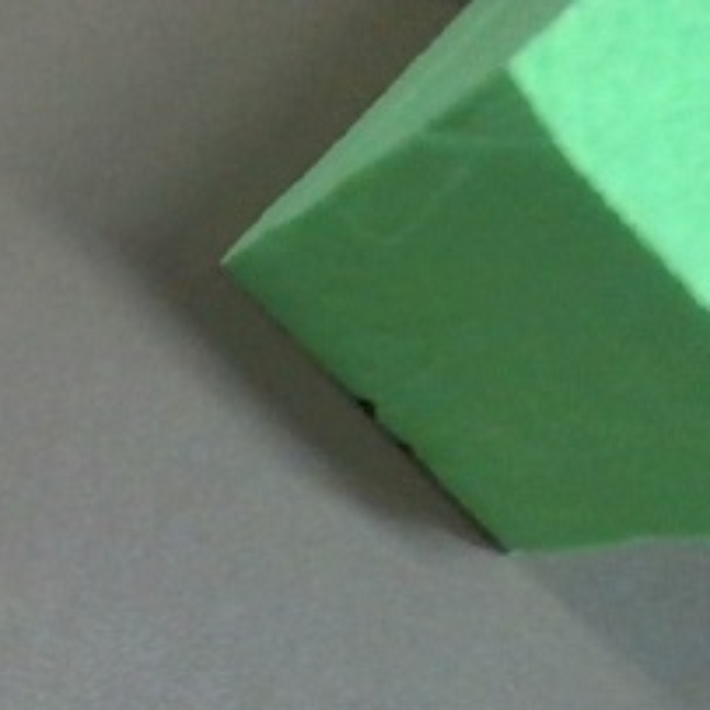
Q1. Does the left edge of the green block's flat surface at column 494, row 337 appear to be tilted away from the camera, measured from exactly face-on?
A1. yes

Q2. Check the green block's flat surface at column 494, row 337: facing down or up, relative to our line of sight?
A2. down

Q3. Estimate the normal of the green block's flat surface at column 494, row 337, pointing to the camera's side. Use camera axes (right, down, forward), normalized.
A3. [-0.60, 0.66, -0.46]

